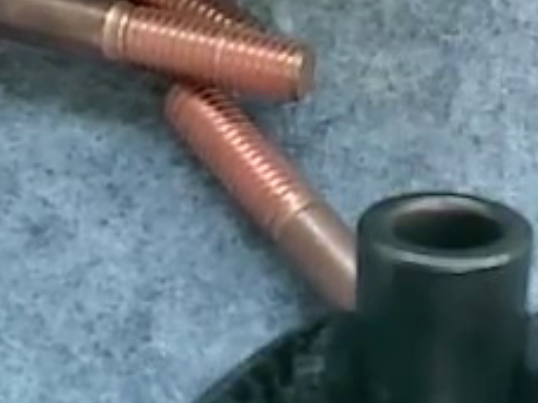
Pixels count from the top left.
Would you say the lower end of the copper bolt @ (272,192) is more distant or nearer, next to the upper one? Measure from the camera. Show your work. Ends: lower (363,296); upper (178,84)
Axis, upper to lower (right, down, forward): [0.60, 0.71, -0.36]
Result: Nearer.
